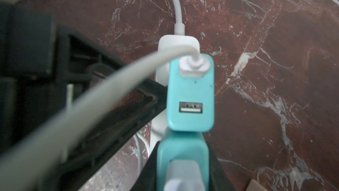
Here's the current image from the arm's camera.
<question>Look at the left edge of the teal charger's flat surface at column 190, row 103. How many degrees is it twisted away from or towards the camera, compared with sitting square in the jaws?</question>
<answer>1 degree towards the camera</answer>
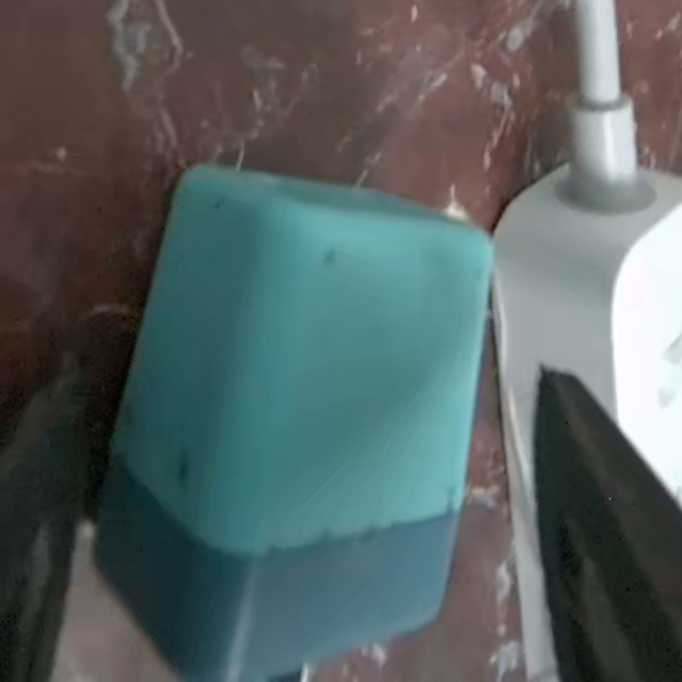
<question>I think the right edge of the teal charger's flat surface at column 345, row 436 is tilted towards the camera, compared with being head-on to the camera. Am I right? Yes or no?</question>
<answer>no</answer>
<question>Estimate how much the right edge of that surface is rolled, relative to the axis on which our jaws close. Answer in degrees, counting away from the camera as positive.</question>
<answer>38</answer>
